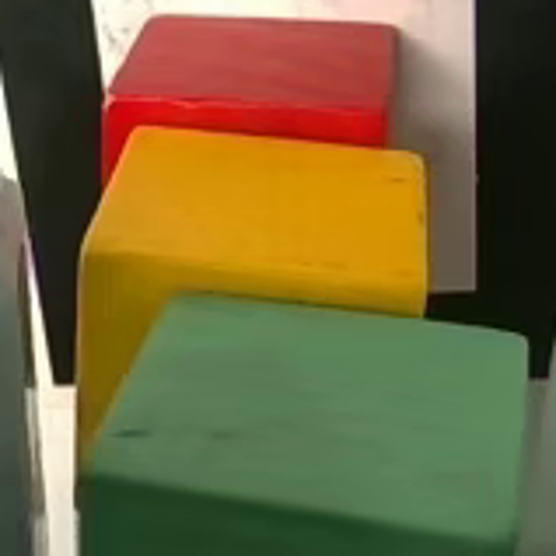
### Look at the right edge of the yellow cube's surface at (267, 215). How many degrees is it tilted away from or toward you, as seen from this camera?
4° away from me

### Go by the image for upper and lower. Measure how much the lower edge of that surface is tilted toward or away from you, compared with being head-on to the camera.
63° toward me

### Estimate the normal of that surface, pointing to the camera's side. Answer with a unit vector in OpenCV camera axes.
[0.04, -0.87, -0.50]

